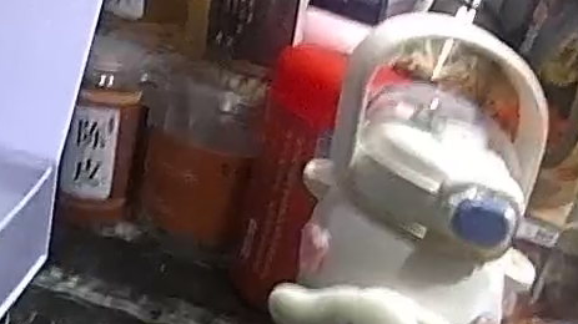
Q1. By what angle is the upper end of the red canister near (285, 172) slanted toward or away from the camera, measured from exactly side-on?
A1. toward by 13°

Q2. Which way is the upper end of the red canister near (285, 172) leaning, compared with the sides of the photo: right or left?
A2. right

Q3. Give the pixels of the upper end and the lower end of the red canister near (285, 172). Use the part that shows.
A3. (311, 40) and (250, 303)

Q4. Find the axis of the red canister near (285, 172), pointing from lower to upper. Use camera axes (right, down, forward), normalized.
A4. x=0.27, y=-0.94, z=-0.21

